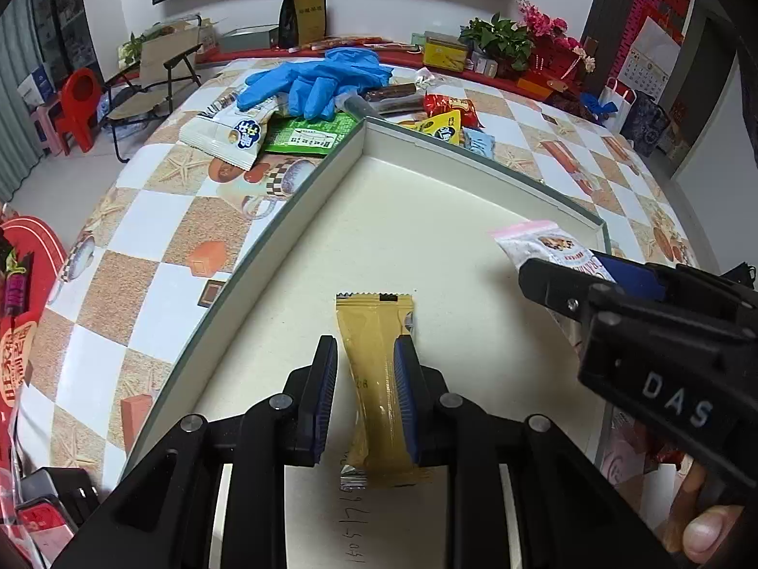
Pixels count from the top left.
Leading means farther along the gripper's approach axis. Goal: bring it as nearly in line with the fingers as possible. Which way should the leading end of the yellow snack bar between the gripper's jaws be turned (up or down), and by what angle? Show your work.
Ends: upper (371, 291); lower (380, 488)
Axis, lower to upper (right, down, forward): [-0.06, -0.82, 0.56]
Fingers: [-0.06, -0.31, 0.95]
Result: Turn it 38° down.
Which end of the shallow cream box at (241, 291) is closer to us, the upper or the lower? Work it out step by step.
Ends: lower (139, 472); upper (373, 125)
Axis, upper to lower (right, down, forward): [-0.38, 0.79, -0.49]
Result: The lower end.
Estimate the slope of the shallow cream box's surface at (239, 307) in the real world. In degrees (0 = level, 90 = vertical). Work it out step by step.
Normal (right, down, forward): [0.92, 0.37, -0.11]
Up: [0.10, -0.48, -0.87]
Result: 89°.
